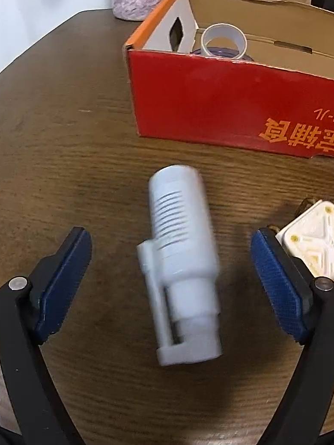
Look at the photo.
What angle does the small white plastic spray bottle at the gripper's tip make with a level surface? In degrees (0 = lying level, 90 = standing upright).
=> 6 degrees
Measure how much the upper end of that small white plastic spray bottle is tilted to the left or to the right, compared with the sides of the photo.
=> 2 degrees left
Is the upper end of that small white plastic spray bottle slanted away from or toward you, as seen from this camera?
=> away
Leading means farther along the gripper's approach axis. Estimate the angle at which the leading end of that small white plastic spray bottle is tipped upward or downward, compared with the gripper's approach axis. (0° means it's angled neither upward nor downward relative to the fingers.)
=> 39 degrees up
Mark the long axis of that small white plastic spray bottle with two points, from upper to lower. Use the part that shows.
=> (178, 164) and (184, 365)
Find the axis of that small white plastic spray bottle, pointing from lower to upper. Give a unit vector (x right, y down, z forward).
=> x=-0.01, y=-0.92, z=0.38
